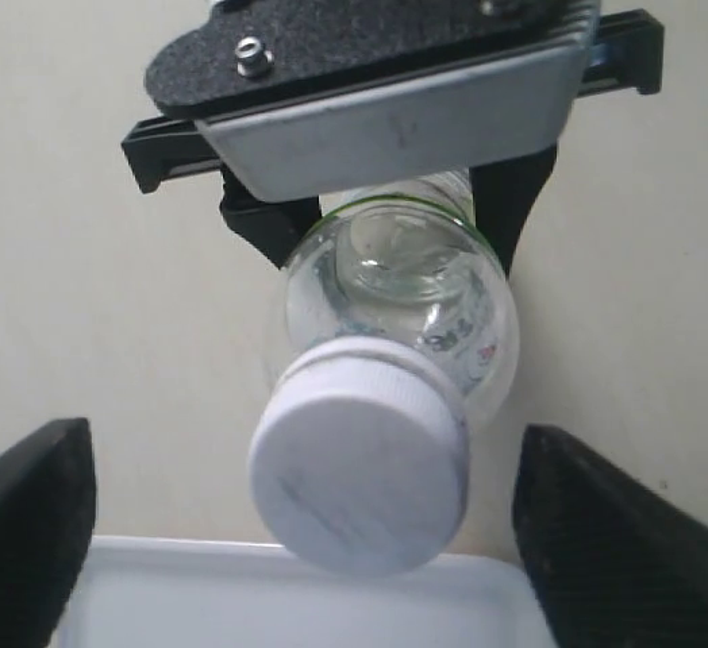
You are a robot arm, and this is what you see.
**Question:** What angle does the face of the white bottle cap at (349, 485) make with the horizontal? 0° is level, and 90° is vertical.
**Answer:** 23 deg

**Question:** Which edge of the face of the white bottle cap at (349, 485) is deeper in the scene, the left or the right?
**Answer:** the left edge

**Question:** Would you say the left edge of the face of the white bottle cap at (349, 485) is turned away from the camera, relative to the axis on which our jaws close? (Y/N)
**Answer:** Y

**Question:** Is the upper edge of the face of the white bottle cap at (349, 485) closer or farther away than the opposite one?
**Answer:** closer

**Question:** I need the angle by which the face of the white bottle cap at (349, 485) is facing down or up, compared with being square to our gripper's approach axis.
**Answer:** 0 deg

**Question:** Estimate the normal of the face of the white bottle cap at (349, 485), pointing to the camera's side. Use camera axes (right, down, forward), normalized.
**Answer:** x=-0.20, y=0.38, z=-0.90

